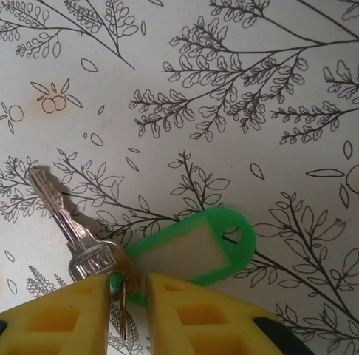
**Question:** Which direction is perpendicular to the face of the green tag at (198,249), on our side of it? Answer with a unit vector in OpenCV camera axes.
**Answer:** [-0.04, 0.13, -0.99]

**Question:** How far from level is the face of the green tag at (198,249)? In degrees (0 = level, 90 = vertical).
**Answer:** 0 degrees.

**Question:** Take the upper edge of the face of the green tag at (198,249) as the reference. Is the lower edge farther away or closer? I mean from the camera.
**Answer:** Farther away.

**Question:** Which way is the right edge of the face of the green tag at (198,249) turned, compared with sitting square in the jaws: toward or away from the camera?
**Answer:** Toward the camera.

